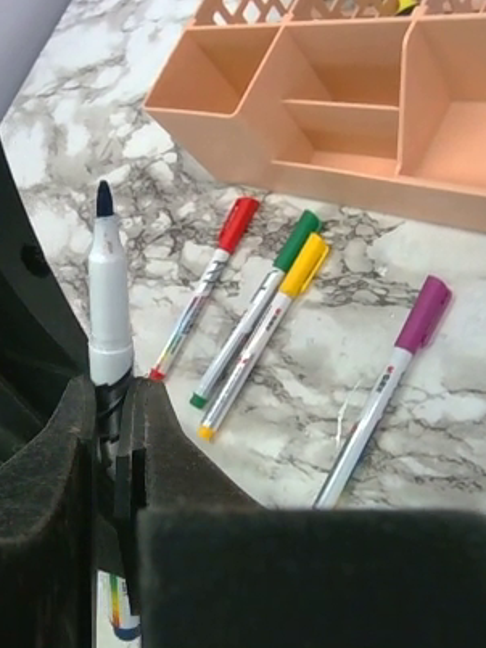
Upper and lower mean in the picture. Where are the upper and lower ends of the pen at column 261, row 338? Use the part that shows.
column 322, row 237 and column 200, row 437
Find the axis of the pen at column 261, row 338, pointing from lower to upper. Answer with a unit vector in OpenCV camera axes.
x=0.51, y=-0.85, z=0.08
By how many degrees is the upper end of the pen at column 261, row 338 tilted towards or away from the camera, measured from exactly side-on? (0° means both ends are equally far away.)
5° away
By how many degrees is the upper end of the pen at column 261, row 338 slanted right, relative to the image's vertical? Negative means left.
31
